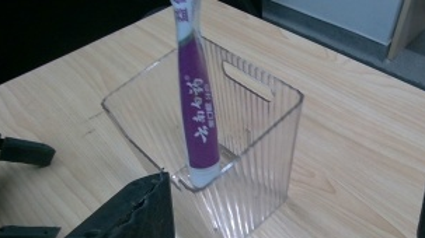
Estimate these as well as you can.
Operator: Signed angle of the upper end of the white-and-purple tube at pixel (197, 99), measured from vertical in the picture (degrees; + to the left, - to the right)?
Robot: 7
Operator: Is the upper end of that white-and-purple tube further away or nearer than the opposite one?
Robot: nearer
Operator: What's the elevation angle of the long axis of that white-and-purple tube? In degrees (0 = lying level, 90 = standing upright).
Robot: 75°
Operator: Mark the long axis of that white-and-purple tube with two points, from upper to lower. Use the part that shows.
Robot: (184, 0) and (208, 186)
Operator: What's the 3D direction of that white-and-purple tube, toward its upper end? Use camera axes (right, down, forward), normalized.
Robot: [-0.08, -0.87, -0.49]
